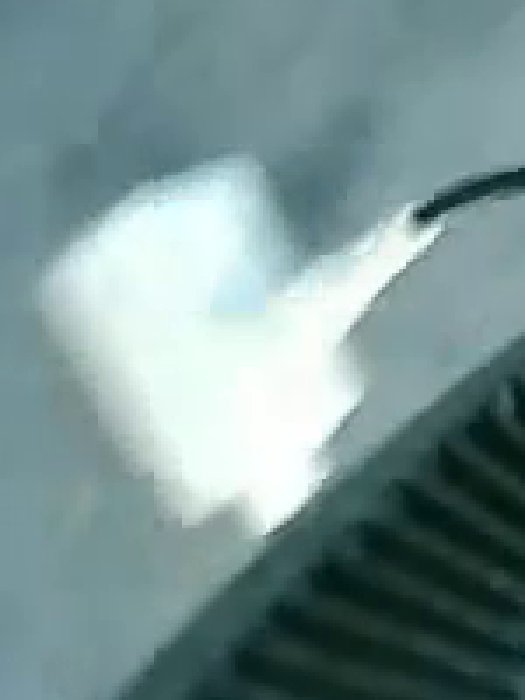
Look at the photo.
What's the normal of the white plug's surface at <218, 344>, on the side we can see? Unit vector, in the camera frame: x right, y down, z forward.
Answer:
x=-0.14, y=-0.06, z=-0.99
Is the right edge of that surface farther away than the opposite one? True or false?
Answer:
False
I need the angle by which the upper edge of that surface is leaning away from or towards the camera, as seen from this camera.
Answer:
Away from the camera by 4°
